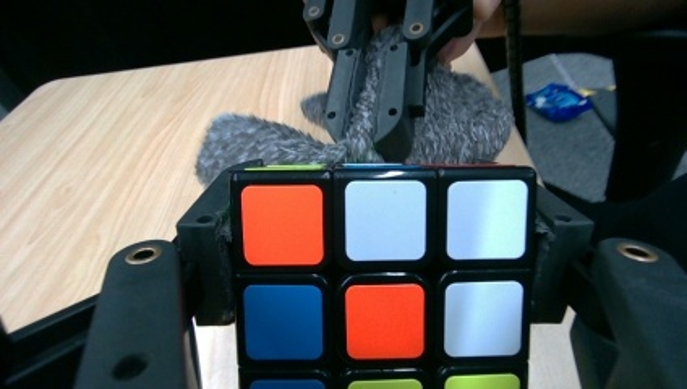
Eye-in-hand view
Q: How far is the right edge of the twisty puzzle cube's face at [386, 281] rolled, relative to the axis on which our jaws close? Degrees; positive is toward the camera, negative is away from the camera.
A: 1
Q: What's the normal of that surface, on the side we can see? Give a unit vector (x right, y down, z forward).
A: [-0.02, 0.04, -1.00]
